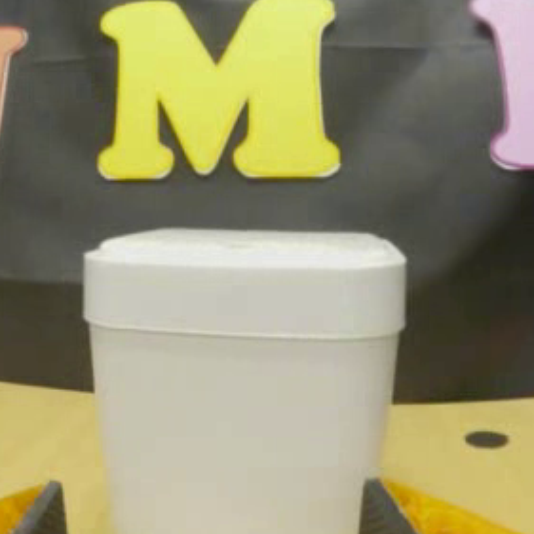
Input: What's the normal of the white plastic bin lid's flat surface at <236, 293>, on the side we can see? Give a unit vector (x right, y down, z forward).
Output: [-0.13, 0.16, -0.98]
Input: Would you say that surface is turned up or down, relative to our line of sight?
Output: Down.
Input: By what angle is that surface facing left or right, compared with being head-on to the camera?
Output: Left by 10 degrees.
